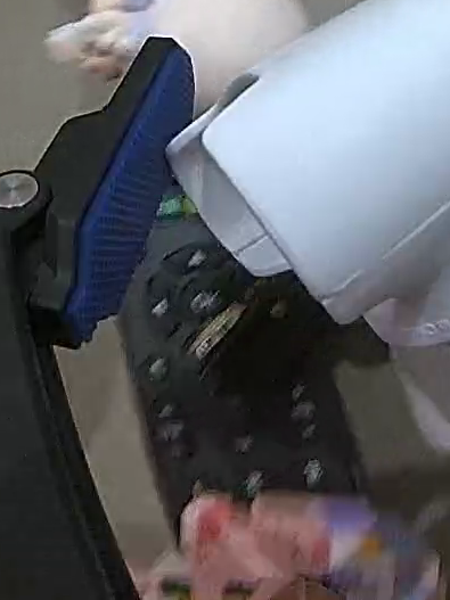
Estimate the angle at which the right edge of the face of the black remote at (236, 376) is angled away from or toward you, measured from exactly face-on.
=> 3° toward
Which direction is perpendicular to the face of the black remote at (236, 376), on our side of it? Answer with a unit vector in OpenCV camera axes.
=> (-0.06, 0.01, -1.00)
